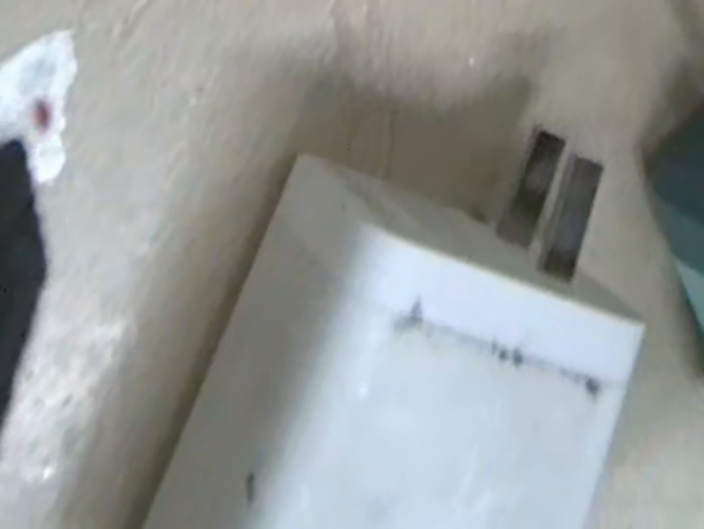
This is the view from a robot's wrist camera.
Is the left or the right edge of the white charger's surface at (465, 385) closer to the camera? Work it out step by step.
Normal (right, down, forward): (0.40, 0.35, -0.84)
Result: left
